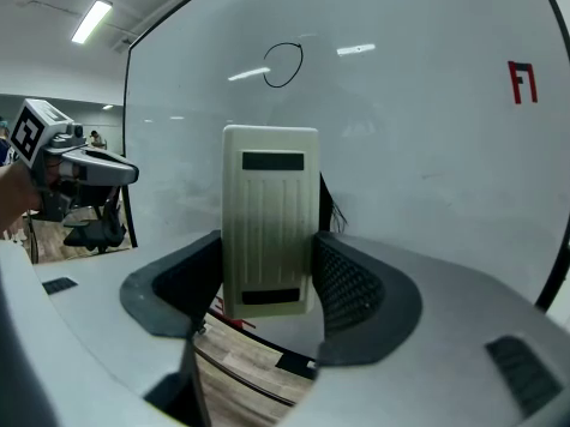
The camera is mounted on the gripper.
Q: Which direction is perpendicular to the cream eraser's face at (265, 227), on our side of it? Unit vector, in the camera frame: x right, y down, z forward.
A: (0.18, 0.24, -0.95)
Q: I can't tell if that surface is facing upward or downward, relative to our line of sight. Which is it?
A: Down.
